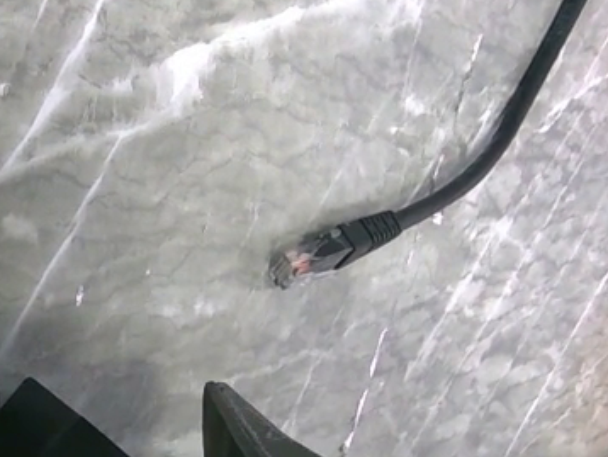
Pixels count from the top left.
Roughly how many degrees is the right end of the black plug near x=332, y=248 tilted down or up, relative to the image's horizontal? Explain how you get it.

Ends: right x=399, y=223; left x=269, y=272
Result: Up by 21 deg.

